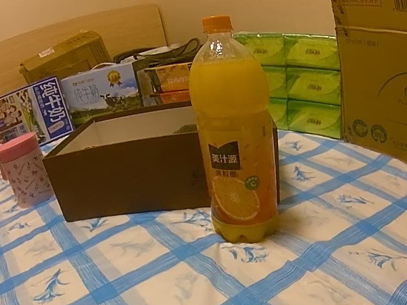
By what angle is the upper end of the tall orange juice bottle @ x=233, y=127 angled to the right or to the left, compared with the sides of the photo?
Left by 8°

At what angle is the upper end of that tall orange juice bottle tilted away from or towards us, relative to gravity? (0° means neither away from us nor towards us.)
Away by 7°

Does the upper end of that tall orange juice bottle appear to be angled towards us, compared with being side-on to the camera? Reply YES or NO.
YES

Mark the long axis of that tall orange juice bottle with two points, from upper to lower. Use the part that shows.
x=214, y=16 and x=245, y=242

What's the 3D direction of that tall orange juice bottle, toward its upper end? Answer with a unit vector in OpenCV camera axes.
[-0.14, -0.97, -0.22]

